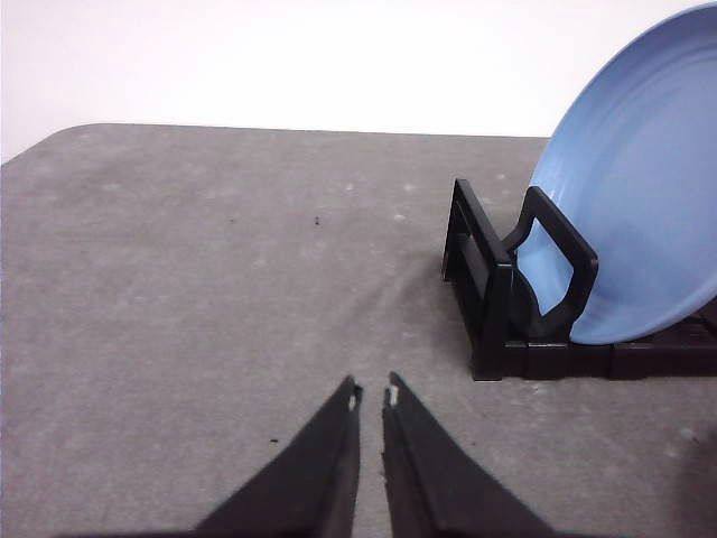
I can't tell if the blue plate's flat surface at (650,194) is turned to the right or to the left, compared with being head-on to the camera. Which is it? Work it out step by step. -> Normal (right, down, forward): (-0.93, -0.28, -0.22)
Result: Left
